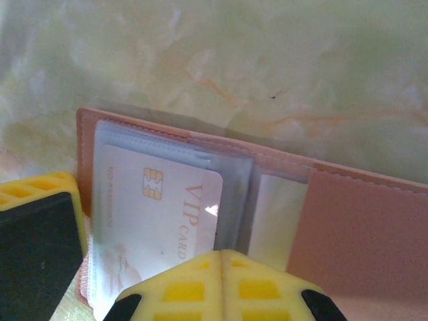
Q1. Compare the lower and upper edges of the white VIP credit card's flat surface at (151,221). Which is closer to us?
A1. The upper edge

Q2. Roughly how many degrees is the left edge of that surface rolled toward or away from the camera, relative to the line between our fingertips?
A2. 21° away from the camera

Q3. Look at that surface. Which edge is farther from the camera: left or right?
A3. The left edge

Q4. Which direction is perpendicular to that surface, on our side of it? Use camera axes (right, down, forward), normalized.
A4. [-0.38, 0.17, -0.91]

